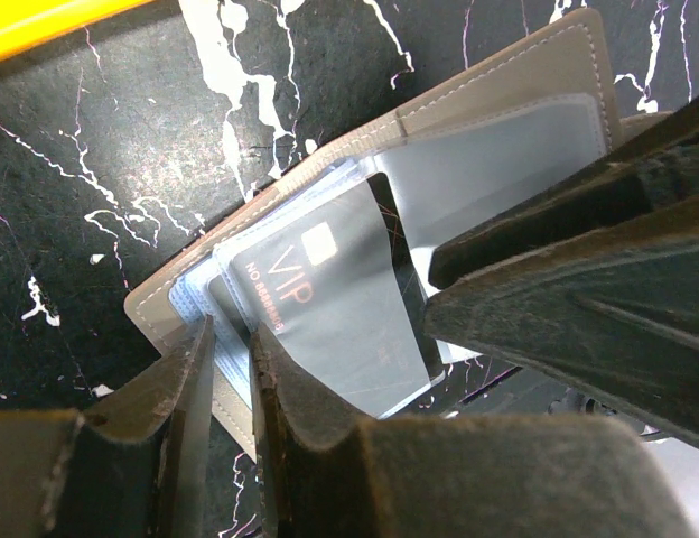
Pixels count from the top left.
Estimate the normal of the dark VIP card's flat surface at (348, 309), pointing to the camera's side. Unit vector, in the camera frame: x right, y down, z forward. x=0.51, y=0.31, z=-0.80
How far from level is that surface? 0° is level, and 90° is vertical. 6°
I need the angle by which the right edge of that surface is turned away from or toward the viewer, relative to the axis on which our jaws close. 18° away
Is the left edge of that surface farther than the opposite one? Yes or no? No
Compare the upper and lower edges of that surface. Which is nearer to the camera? Upper
